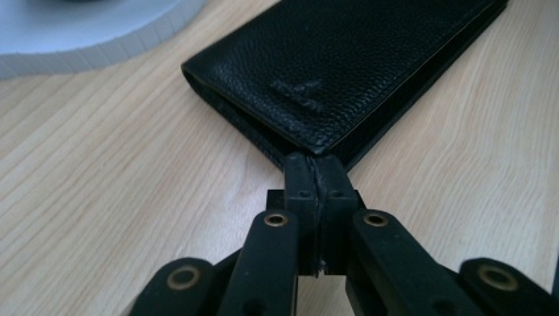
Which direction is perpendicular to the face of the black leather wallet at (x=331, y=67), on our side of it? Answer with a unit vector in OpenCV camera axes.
x=-0.07, y=-0.50, z=-0.86
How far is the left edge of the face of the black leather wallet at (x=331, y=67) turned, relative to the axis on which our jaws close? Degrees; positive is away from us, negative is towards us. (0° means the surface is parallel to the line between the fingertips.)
4
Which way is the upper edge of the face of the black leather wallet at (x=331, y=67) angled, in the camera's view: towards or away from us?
Away from us.
